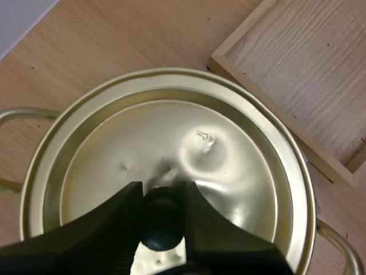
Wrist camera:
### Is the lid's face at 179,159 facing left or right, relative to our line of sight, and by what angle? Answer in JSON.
{"direction": "left", "degrees": 4}

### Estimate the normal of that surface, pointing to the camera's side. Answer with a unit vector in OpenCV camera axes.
x=-0.06, y=0.00, z=-1.00

